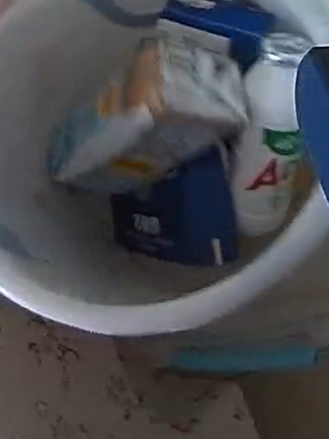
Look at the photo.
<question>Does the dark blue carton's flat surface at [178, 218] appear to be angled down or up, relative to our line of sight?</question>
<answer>down</answer>
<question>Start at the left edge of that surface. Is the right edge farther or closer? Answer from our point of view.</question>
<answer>closer</answer>
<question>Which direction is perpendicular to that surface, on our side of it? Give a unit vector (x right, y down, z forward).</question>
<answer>(-0.43, 0.15, -0.89)</answer>
